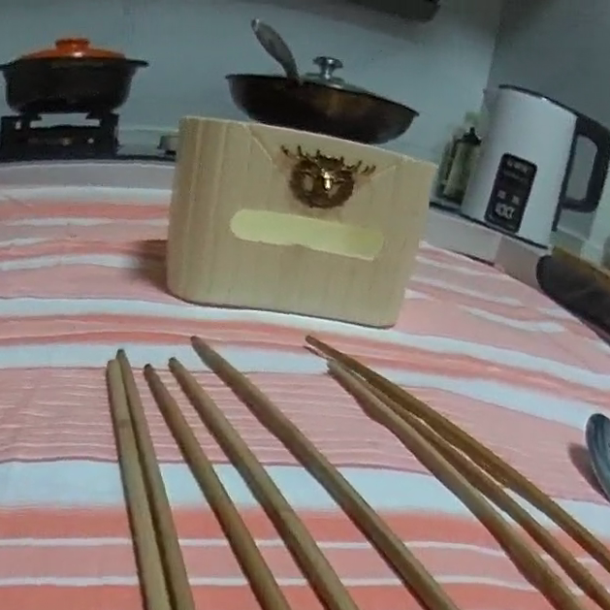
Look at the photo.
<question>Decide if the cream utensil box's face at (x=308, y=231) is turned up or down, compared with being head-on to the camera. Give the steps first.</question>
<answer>Normal (right, down, forward): x=0.21, y=0.31, z=-0.93
Result: Down</answer>
